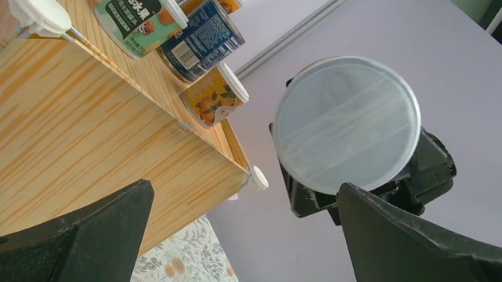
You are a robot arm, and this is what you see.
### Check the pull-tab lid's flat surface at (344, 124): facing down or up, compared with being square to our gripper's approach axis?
Up

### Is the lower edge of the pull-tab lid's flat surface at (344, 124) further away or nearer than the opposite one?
Further away

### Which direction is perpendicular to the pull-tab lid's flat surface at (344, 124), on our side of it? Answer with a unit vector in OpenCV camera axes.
x=-0.22, y=0.21, z=-0.95

